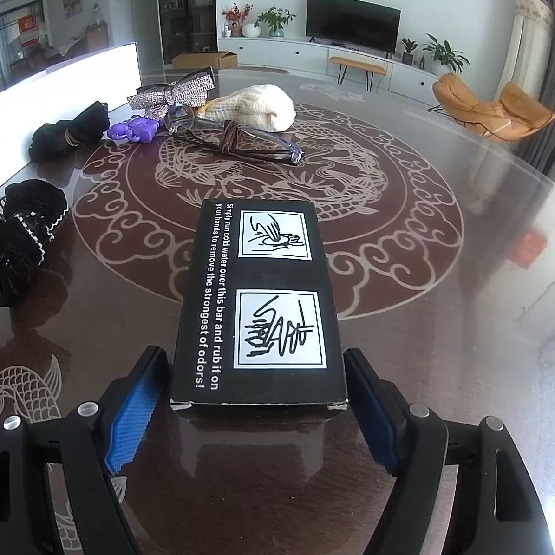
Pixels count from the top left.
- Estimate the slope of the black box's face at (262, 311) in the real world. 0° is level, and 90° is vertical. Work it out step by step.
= Normal (right, down, forward): (0.08, -0.58, -0.81)
Up: (0.07, -0.61, -0.79)
Result: 2°.
